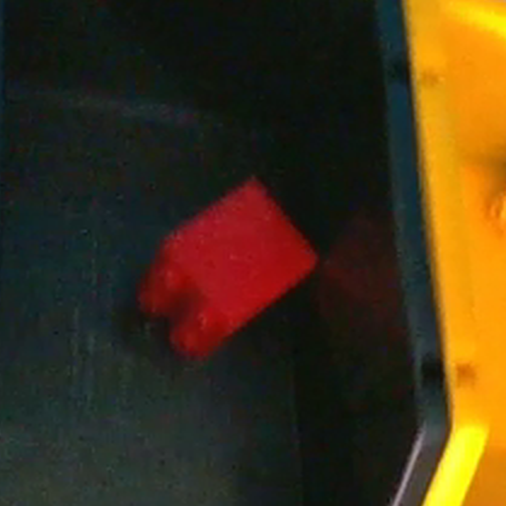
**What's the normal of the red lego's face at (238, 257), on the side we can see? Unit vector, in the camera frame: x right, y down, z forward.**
[0.34, -0.37, -0.86]

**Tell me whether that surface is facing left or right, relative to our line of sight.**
right

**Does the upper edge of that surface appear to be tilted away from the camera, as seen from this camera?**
yes

